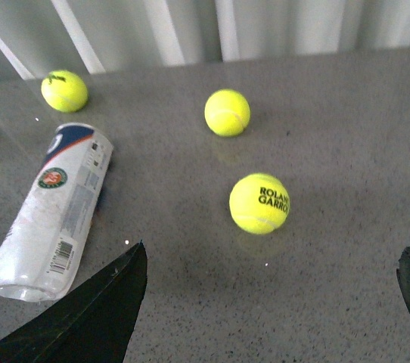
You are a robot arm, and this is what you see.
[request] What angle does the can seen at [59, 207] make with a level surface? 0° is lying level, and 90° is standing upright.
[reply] 4°.
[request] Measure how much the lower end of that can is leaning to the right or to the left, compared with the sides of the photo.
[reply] Left by 18°.
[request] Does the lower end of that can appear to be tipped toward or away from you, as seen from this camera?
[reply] Toward.
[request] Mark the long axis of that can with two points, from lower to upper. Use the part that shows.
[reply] [29, 301] and [86, 124]
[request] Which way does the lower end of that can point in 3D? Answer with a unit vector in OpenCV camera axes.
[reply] x=0.00, y=0.81, z=-0.59
